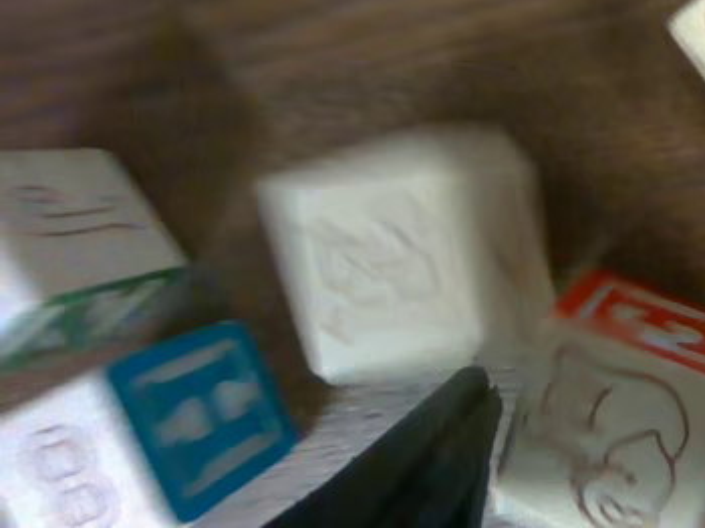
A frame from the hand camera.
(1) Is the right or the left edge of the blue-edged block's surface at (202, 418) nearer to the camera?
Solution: Left.
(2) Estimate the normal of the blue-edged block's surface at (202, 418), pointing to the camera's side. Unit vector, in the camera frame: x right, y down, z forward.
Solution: [0.72, -0.38, -0.58]
